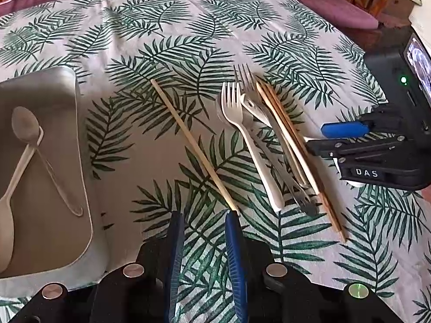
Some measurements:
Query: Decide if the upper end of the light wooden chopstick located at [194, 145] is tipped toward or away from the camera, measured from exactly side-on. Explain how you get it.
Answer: Ends: upper [152, 78]; lower [236, 211]
Axis, lower to upper (right, down, forward): [-0.49, -0.74, 0.45]
Result: Away.
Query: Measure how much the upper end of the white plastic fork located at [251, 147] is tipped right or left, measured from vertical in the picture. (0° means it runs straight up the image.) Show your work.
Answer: Ends: upper [219, 84]; lower [282, 210]
Result: Left by 26°.
